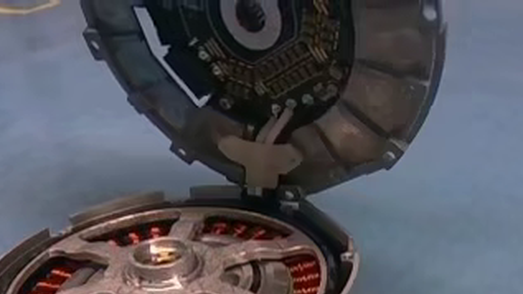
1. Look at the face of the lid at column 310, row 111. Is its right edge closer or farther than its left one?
Closer
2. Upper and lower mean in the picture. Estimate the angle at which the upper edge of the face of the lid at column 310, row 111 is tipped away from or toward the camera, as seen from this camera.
7° toward
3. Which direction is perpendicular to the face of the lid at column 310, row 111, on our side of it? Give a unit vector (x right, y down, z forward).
x=-0.51, y=0.15, z=-0.85
